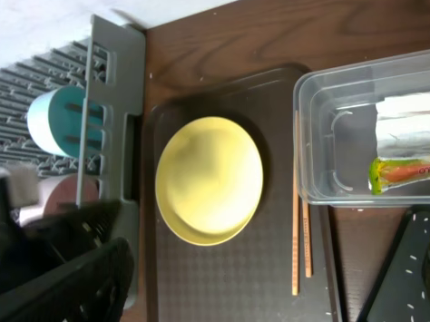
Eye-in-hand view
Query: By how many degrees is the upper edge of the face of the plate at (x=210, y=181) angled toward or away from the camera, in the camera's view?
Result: Away by 5°.
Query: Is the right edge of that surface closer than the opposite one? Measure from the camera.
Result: Yes.
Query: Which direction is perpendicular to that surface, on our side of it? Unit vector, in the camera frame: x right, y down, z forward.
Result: x=-0.56, y=-0.13, z=-0.82
